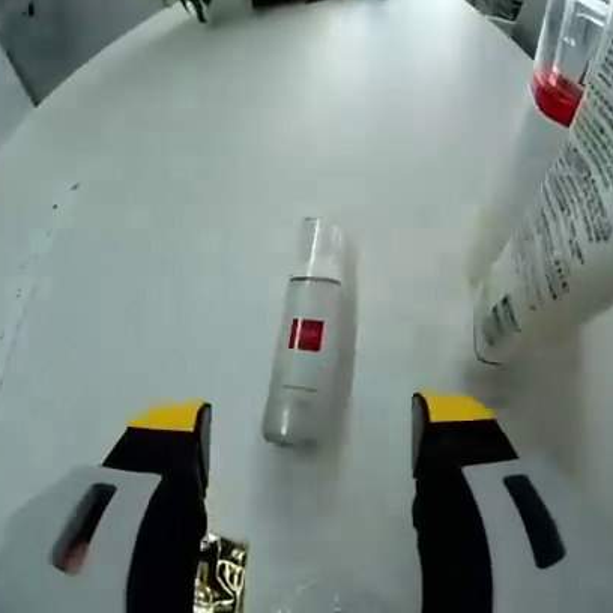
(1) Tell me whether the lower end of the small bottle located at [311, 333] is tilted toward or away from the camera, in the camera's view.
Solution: toward the camera
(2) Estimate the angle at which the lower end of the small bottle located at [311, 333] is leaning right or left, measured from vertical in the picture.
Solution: 7 deg left
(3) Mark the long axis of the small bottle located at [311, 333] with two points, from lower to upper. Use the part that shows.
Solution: [295, 446] and [325, 219]
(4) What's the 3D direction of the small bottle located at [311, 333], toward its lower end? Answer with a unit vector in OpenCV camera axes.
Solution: x=-0.13, y=0.92, z=-0.37
